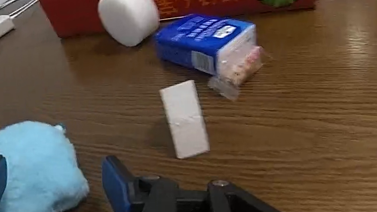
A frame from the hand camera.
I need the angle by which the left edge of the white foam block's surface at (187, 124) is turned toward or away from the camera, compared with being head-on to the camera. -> toward the camera by 4 degrees
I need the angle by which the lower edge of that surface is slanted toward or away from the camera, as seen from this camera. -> away from the camera by 11 degrees
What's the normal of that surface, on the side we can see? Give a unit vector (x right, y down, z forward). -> x=0.08, y=0.13, z=-0.99
